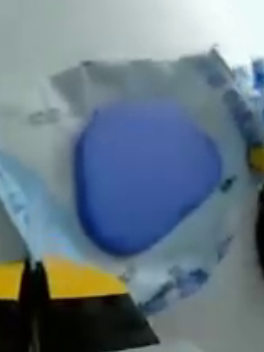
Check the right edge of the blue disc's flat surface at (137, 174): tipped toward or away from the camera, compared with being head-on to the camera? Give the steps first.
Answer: Normal (right, down, forward): [0.63, -0.23, -0.74]
Result: away from the camera
